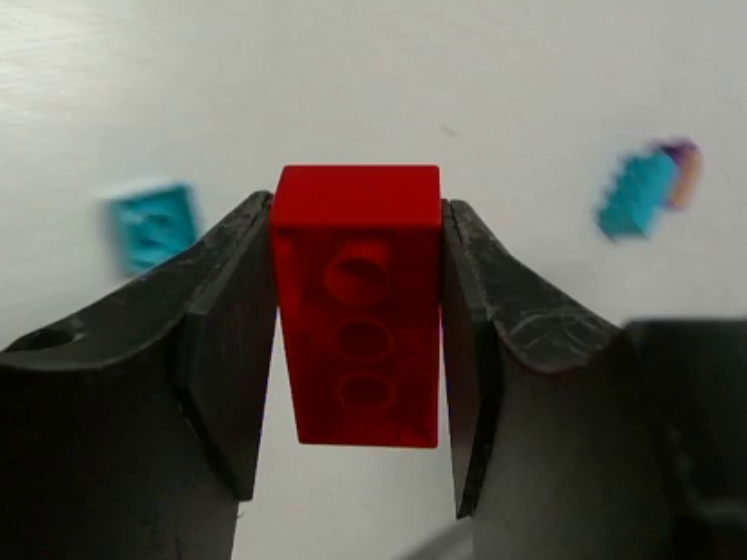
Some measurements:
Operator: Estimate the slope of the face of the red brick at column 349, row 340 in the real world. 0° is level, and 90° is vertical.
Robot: 50 degrees
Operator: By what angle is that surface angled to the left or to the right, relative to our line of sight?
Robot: left by 6 degrees
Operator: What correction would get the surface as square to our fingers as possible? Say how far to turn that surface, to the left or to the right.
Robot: turn it right by 1 degree
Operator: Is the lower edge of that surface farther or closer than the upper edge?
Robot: farther
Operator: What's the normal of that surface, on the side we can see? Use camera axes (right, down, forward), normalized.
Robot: (-0.05, 0.64, -0.77)
